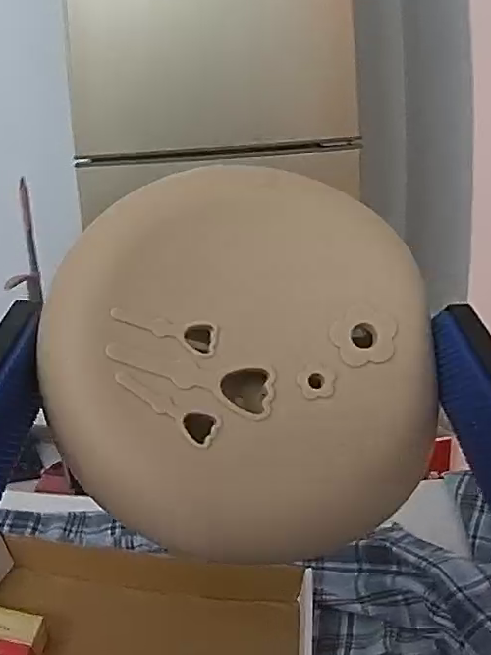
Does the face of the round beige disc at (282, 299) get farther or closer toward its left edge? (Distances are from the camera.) closer
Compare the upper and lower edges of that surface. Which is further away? the upper edge
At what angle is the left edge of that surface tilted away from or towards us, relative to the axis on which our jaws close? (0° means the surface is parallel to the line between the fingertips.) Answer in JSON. {"direction": "towards", "degrees": 6}
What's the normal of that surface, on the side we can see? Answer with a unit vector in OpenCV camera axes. x=0.12, y=-0.35, z=-0.93
